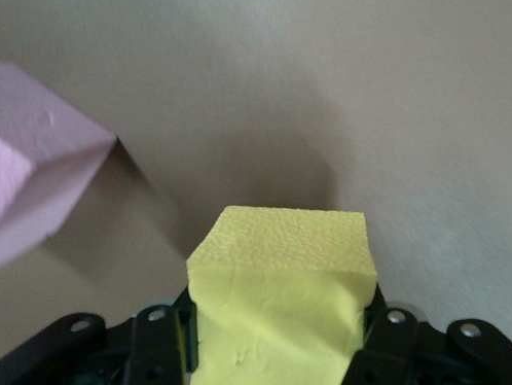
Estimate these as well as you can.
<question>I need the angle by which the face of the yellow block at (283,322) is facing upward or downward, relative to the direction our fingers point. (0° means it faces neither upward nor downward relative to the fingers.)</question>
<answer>Downward by 4 deg</answer>
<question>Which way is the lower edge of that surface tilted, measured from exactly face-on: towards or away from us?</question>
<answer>Away from us</answer>
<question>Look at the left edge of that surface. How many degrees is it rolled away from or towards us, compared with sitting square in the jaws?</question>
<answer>0 deg</answer>
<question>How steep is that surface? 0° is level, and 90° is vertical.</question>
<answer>1 deg</answer>
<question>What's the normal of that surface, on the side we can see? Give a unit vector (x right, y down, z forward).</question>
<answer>[-0.15, 0.27, -0.95]</answer>
